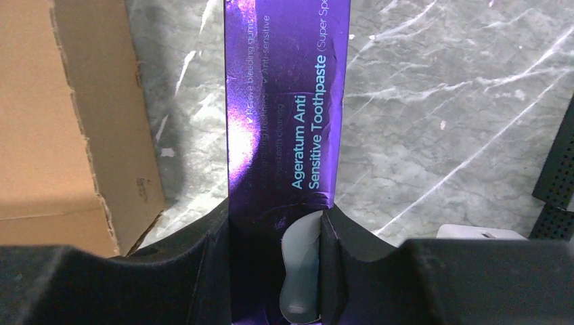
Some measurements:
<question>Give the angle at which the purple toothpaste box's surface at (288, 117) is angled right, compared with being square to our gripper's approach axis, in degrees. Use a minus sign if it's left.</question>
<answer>3</answer>
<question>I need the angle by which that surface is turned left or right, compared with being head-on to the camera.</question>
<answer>right by 1 degree</answer>
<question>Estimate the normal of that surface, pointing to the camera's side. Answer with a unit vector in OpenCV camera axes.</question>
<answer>(0.01, 0.23, -0.97)</answer>
